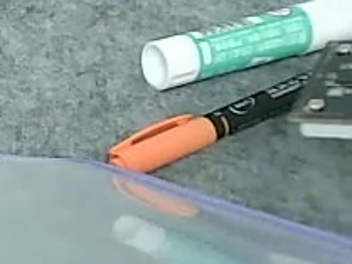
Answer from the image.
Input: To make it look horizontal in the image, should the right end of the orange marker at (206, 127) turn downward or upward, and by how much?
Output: turn it down by 21 deg
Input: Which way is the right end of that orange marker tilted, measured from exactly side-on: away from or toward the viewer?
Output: away
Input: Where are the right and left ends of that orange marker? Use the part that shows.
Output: (314, 85) and (110, 164)
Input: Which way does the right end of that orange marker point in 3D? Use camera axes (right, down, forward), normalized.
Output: (0.79, -0.33, 0.52)
